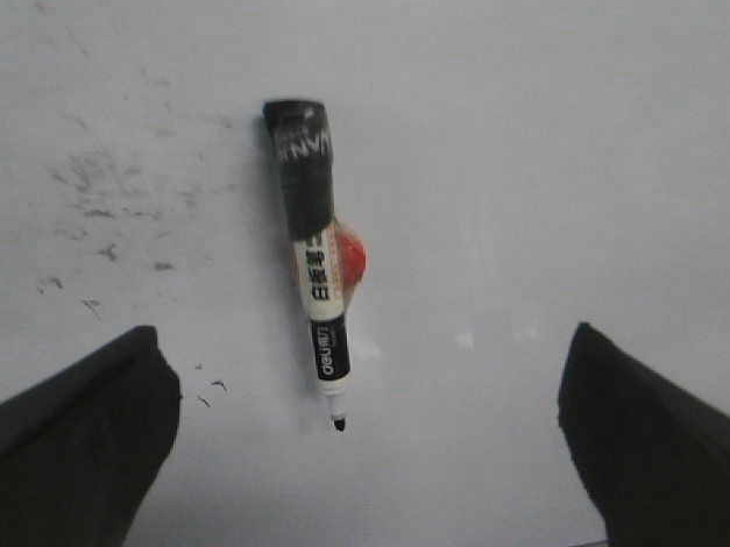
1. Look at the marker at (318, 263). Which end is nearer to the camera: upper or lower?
Upper.
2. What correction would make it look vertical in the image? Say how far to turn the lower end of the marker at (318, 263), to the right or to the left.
Turn it left by 9°.
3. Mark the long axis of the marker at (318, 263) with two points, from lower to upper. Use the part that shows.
(344, 430) and (291, 98)
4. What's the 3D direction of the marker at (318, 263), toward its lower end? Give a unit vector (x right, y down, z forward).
[0.11, 0.89, 0.45]
